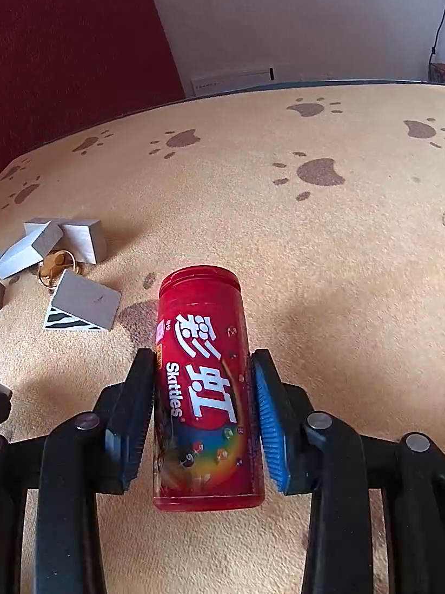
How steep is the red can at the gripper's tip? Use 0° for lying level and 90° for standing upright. 4 deg
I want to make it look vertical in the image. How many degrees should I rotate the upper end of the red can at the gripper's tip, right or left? Turn it right by 2 deg
